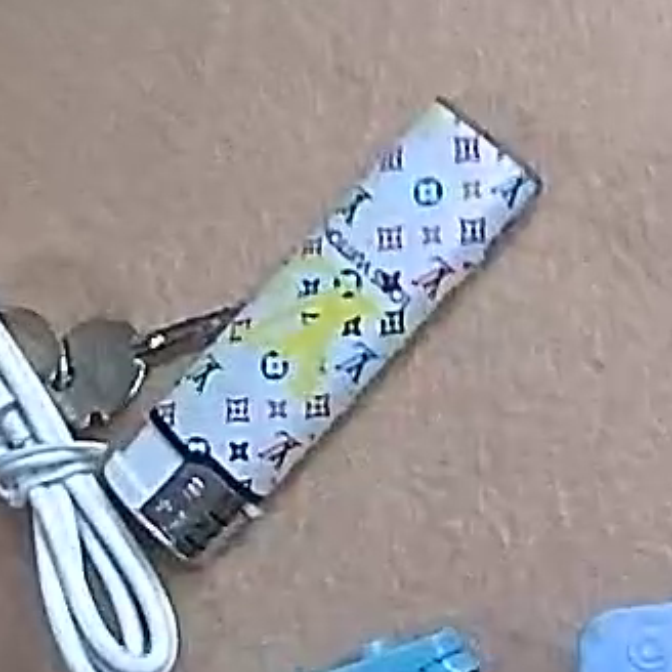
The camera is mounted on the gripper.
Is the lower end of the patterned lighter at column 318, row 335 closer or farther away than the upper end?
Farther away.

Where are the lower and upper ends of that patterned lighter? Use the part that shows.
column 142, row 527 and column 491, row 138

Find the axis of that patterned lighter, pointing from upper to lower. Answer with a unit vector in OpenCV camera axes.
x=-0.66, y=0.74, z=0.13

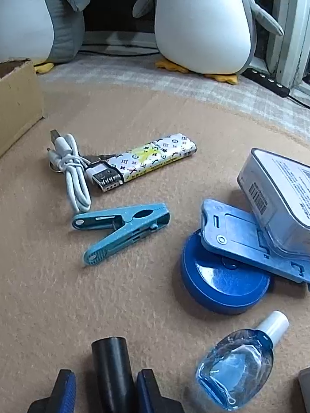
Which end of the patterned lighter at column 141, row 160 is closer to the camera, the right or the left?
Left.

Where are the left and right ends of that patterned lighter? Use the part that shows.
column 90, row 184 and column 193, row 139

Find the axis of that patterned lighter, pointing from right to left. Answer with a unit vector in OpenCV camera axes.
x=-0.81, y=0.44, z=-0.40

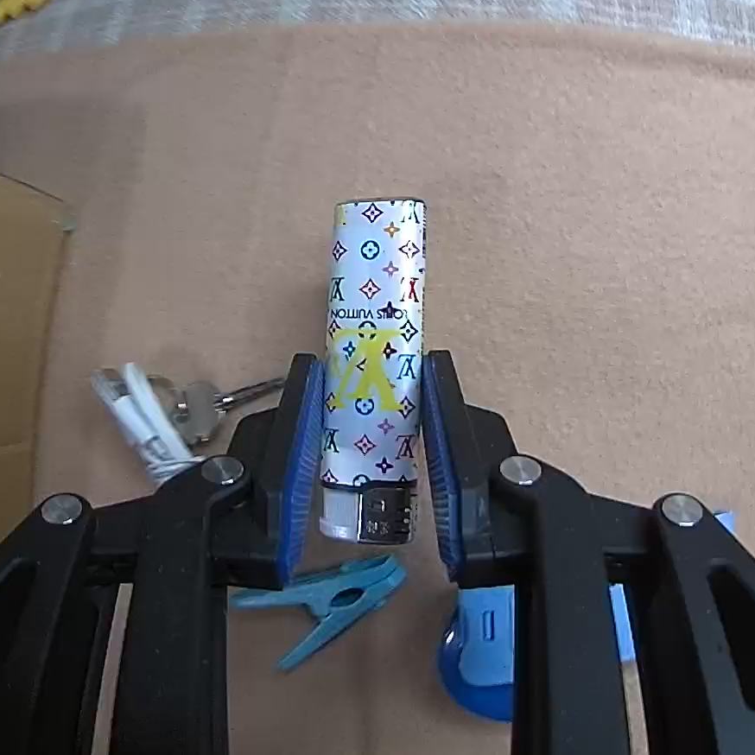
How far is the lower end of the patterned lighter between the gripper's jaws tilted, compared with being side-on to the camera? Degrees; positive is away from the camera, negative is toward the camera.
-2

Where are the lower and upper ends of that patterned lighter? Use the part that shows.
column 364, row 543 and column 378, row 198

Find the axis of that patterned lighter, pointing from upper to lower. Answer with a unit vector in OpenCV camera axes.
x=-0.04, y=1.00, z=-0.02

